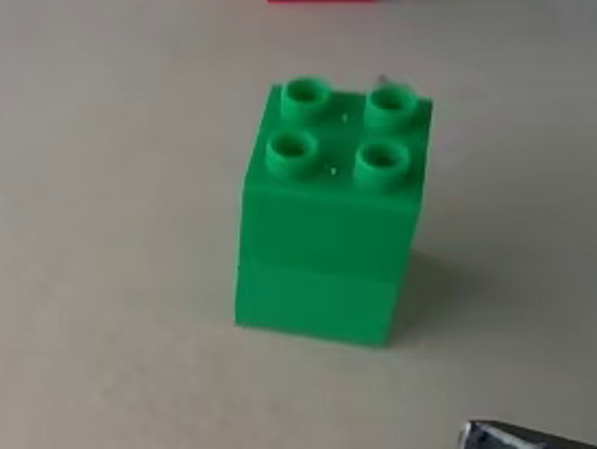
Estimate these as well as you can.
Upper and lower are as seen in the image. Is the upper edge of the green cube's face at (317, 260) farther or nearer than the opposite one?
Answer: Nearer.
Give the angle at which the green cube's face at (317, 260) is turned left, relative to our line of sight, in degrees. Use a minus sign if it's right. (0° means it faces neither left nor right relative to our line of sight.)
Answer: 6
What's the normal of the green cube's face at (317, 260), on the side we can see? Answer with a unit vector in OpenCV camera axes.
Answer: (-0.10, 0.57, -0.81)
